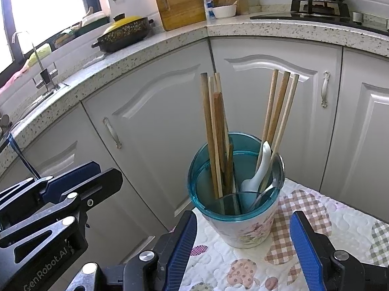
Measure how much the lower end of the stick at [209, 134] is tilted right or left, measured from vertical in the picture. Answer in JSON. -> {"direction": "right", "degrees": 6}
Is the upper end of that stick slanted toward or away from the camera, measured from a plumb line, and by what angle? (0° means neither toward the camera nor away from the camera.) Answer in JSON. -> {"direction": "away", "degrees": 21}
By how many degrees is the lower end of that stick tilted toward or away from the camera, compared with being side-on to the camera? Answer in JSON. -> {"direction": "away", "degrees": 14}
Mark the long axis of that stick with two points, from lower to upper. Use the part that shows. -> [216, 196] and [204, 72]
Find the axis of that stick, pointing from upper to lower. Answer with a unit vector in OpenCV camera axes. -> x=0.13, y=0.96, z=0.27
